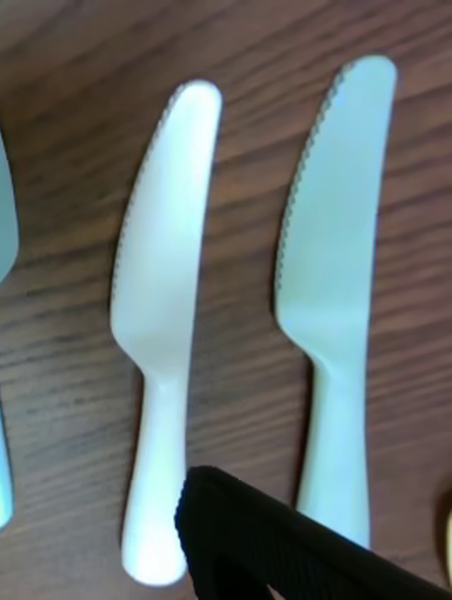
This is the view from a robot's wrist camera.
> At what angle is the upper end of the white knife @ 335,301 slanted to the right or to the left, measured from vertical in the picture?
1° left.
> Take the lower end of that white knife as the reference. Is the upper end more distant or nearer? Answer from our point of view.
Nearer.
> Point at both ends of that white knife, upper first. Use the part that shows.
332,64 and 337,539
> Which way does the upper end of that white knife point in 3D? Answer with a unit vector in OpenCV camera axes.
(-0.07, -0.88, -0.47)
